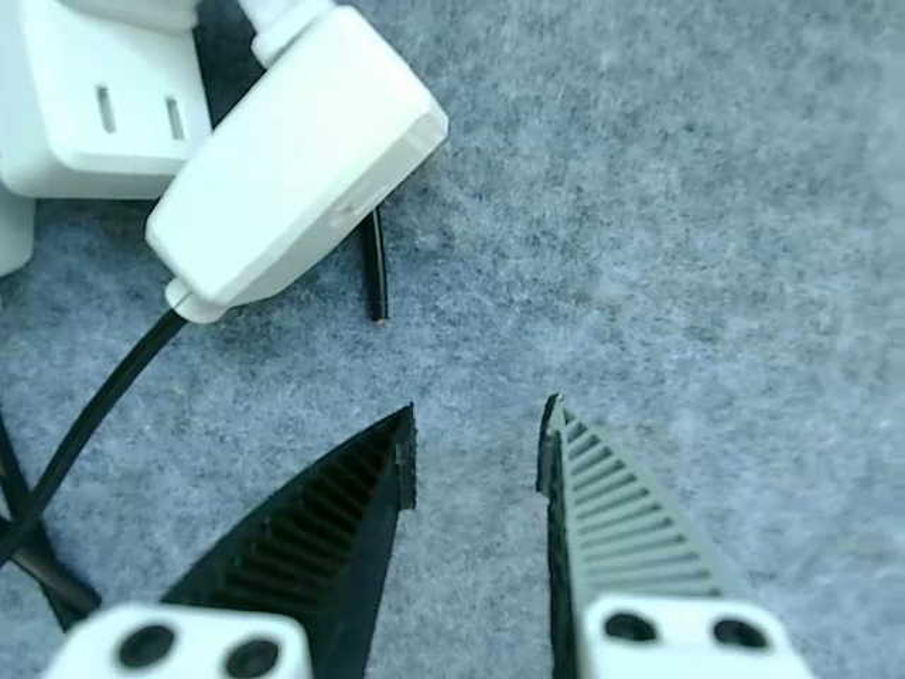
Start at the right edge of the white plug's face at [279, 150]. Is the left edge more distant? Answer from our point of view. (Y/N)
Y
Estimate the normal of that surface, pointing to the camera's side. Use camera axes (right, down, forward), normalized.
x=-0.10, y=0.26, z=-0.96
